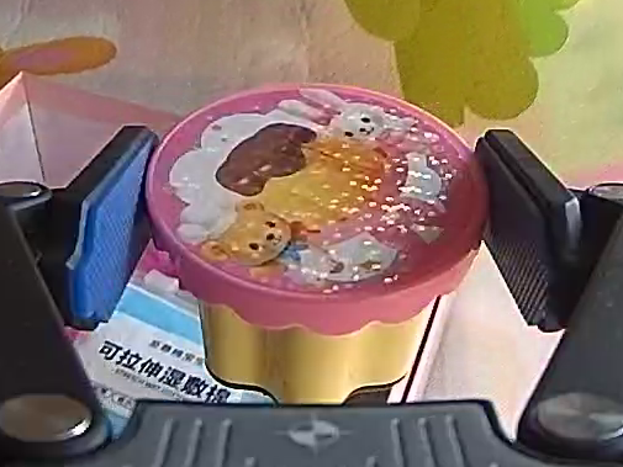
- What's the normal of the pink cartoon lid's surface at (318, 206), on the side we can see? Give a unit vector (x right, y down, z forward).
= (0.02, -0.63, -0.77)
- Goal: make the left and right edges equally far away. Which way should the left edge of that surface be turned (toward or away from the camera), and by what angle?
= turn it 2 deg away from the camera
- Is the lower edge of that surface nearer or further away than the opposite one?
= nearer
